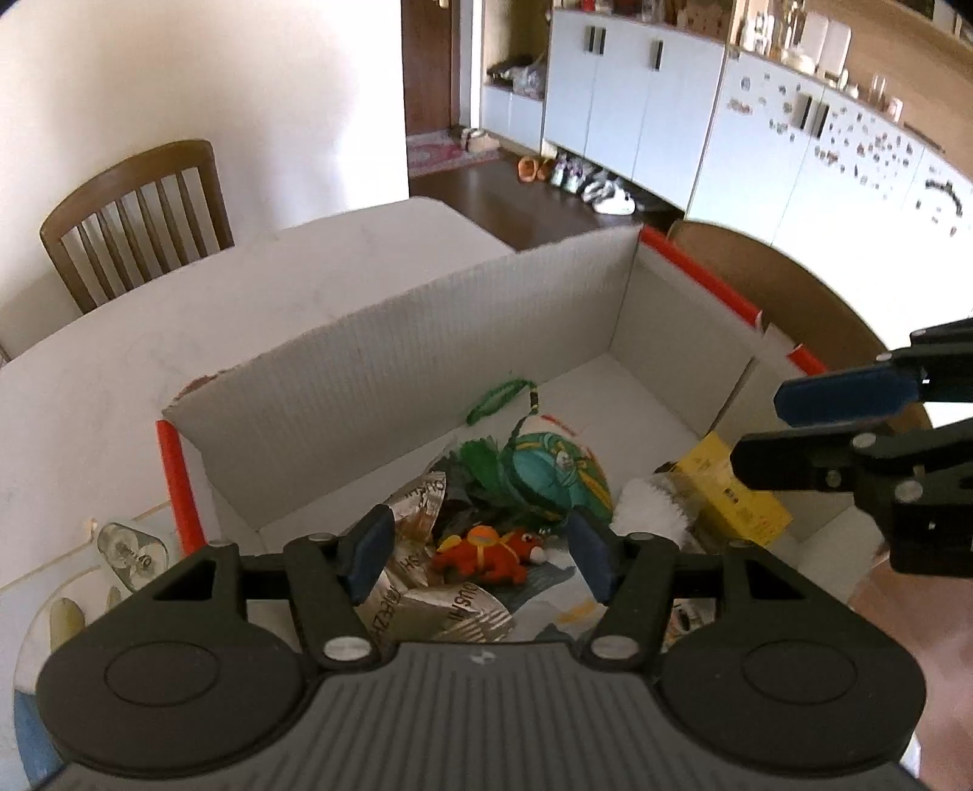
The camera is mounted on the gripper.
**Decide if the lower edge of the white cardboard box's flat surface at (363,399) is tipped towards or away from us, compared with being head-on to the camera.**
away from us

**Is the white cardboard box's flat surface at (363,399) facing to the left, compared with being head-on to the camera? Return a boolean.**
false

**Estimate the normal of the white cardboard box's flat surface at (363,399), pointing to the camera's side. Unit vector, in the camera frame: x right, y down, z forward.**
[0.57, 0.61, -0.55]

